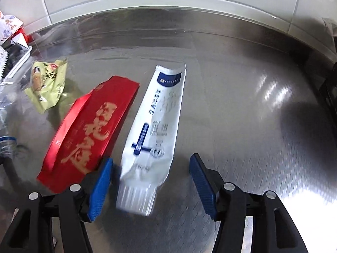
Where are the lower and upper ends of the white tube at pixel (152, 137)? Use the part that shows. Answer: (131, 213) and (172, 60)
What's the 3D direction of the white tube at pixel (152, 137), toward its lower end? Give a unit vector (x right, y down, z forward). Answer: x=-0.17, y=0.82, z=-0.55
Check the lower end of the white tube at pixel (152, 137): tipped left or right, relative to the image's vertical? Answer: left
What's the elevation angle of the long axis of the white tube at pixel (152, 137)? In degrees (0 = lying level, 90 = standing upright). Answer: 2°
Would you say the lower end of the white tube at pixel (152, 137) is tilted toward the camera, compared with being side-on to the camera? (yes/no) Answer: yes
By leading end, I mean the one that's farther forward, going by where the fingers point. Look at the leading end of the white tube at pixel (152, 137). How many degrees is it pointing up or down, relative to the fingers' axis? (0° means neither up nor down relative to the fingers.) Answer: up by 39°
